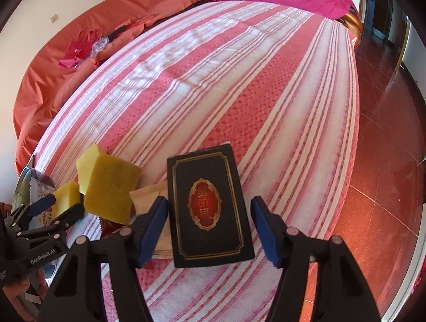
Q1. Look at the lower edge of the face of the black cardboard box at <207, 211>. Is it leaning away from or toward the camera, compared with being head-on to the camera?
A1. Toward

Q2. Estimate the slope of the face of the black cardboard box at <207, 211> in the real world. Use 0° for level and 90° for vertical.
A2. 3°

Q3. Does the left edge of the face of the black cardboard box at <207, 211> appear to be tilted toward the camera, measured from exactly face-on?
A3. Nope

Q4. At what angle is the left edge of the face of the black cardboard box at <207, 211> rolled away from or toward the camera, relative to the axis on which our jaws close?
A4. 10° away

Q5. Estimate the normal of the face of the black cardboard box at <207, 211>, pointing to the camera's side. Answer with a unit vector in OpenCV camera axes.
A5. [-0.15, -0.46, -0.87]

